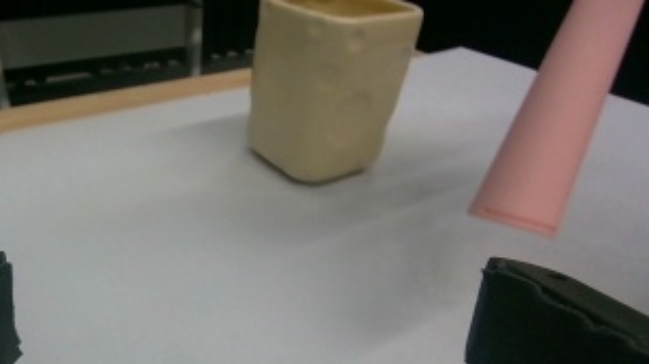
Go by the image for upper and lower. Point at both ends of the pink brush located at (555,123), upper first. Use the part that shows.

(614,0) and (509,223)

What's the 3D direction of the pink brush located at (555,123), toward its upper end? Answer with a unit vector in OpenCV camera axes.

x=0.43, y=-0.77, z=0.48

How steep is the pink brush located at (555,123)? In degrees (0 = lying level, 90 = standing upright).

30°

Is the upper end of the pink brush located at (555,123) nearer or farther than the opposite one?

Farther

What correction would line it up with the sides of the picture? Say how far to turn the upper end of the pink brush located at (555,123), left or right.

Turn it 25° left

